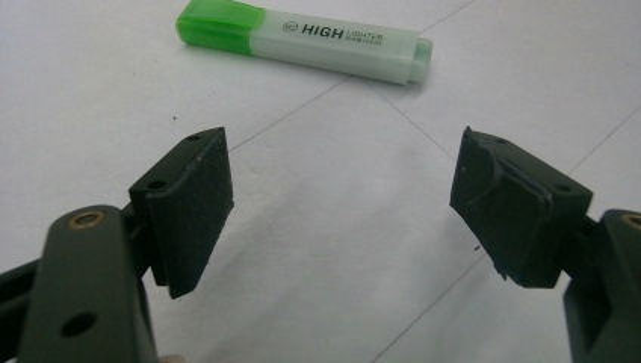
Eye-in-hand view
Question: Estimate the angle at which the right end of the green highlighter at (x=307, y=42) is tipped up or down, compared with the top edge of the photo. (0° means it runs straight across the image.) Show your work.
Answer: Ends: right (x=430, y=61); left (x=176, y=24)
Result: down by 8°

